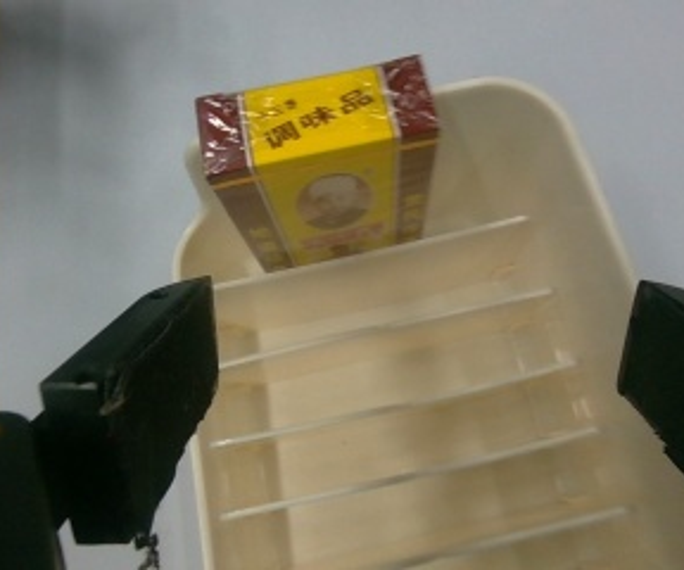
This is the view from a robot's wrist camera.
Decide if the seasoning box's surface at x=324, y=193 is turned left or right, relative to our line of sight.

right

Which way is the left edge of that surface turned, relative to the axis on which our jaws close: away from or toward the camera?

toward the camera

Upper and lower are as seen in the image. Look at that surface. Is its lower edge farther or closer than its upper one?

farther

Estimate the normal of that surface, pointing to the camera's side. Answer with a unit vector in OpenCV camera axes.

[0.20, 0.92, -0.34]

